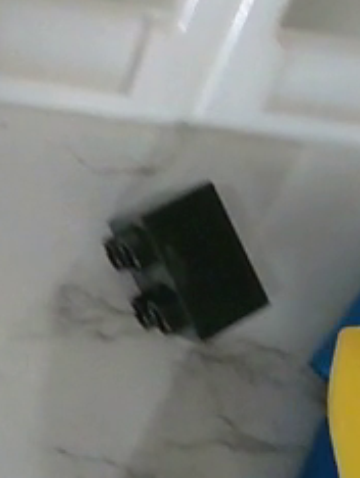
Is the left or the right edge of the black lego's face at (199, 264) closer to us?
the left edge

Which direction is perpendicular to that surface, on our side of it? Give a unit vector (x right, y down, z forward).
[0.32, -0.04, -0.95]

